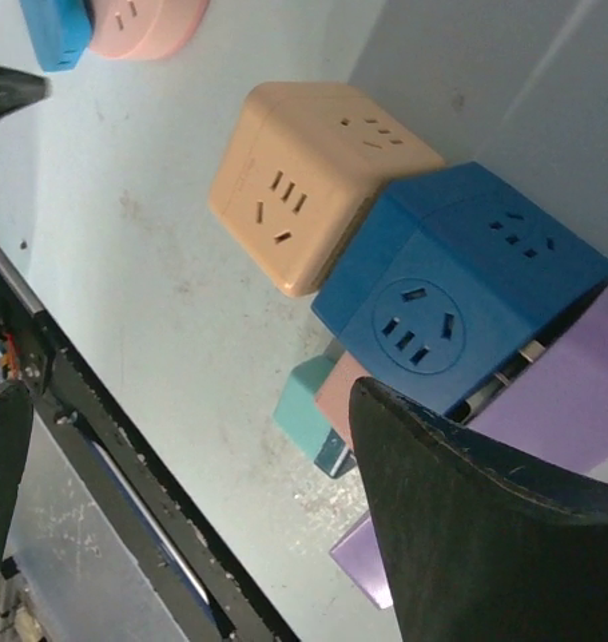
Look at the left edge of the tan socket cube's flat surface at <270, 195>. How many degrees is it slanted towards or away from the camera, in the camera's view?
Away by 43 degrees
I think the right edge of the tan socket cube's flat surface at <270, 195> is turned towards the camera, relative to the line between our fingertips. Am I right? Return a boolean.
True
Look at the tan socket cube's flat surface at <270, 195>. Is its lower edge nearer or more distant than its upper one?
More distant
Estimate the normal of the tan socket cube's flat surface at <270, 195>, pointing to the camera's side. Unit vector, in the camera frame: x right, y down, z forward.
[-0.64, 0.26, -0.72]
